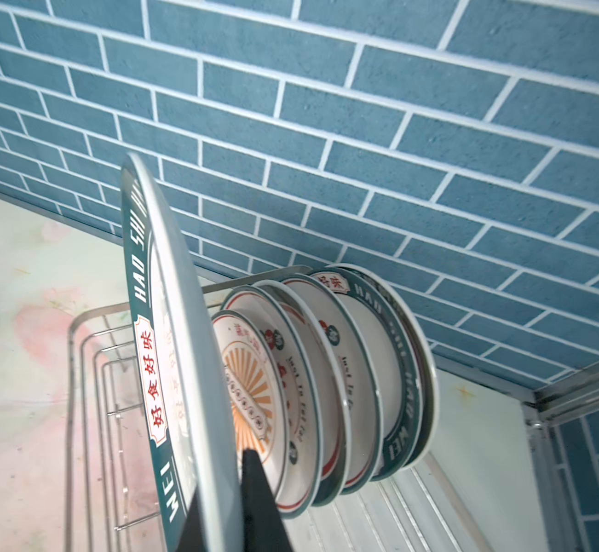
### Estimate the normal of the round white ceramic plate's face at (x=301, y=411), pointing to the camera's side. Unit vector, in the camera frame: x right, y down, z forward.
[-0.67, -0.11, -0.74]

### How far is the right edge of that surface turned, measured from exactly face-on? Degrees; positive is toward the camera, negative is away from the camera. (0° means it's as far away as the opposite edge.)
42

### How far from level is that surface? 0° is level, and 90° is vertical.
64 degrees.

